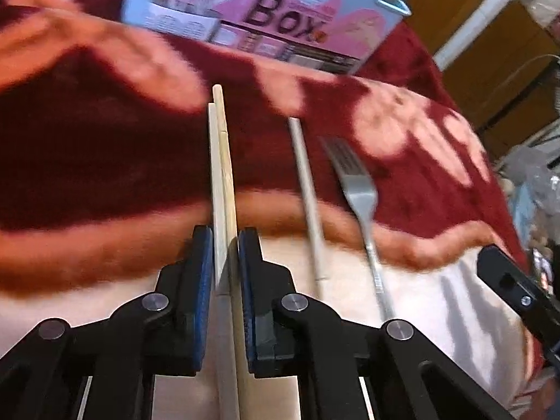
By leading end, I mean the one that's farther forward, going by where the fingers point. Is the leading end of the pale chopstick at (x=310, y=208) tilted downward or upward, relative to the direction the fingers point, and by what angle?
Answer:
42° up
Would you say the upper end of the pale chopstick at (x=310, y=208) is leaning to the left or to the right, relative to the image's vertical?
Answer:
Left
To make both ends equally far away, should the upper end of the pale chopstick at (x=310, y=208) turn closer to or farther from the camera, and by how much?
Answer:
Turn it 23° closer to the camera
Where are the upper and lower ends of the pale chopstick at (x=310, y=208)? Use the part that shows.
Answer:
(x=293, y=116) and (x=324, y=299)
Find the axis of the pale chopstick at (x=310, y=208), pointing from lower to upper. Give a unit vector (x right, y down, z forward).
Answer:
(-0.13, -0.92, 0.37)
